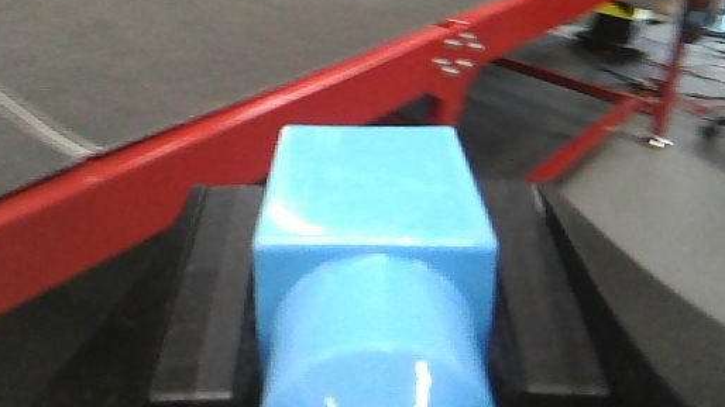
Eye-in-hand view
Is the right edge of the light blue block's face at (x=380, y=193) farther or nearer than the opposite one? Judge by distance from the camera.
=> farther
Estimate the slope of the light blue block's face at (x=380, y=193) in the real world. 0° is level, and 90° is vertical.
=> 3 degrees
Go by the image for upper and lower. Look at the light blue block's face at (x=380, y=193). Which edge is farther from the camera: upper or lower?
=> the upper edge
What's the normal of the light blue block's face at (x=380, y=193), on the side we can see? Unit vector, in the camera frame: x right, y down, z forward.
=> x=0.08, y=-0.83, z=-0.56
